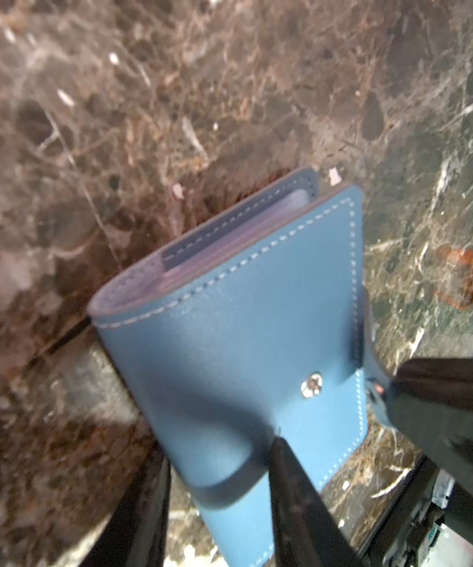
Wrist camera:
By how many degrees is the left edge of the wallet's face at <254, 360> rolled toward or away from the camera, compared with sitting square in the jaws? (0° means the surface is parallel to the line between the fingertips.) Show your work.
Normal (right, down, forward): x=0.58, y=0.28, z=-0.77
Line between the fingertips: x=1.00, y=0.00, z=0.07
Result: toward by 31 deg

